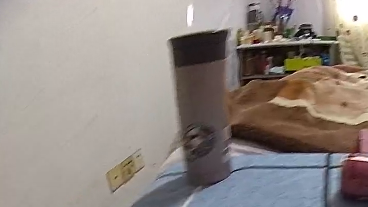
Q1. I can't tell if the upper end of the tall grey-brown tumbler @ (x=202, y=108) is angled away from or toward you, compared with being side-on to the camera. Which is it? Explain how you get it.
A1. Ends: upper (x=199, y=31); lower (x=211, y=185)
Axis, lower to upper (right, down, forward): x=-0.16, y=-0.97, z=-0.16
Result: Toward me

